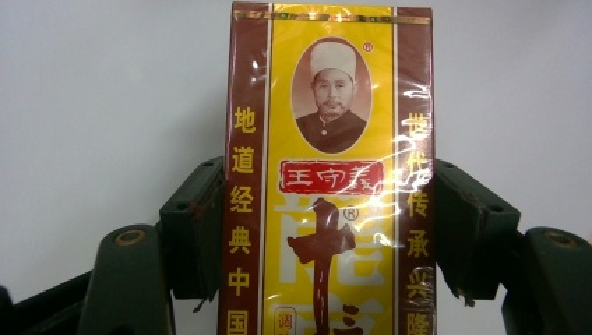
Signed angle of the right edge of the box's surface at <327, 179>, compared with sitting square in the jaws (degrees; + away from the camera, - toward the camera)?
0
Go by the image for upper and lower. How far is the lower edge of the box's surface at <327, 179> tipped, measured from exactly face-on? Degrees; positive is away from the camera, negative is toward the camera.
-3
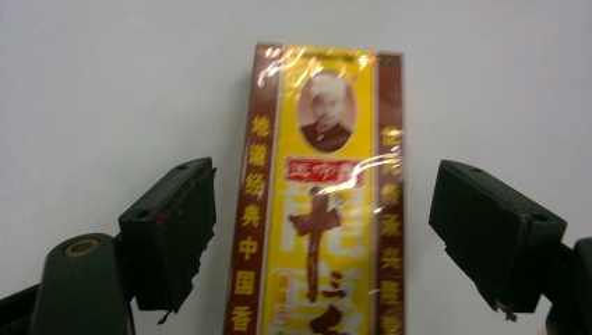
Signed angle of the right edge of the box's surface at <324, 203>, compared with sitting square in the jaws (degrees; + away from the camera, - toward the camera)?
2
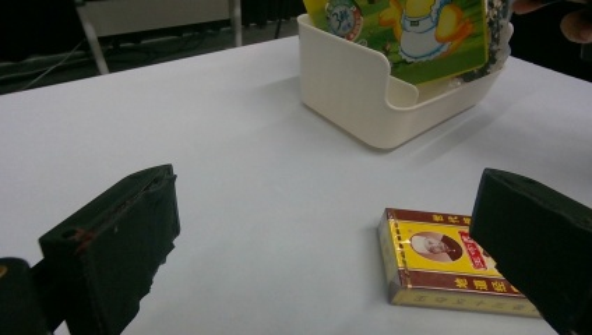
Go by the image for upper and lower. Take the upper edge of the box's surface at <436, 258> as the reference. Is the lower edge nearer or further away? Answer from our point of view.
Nearer.
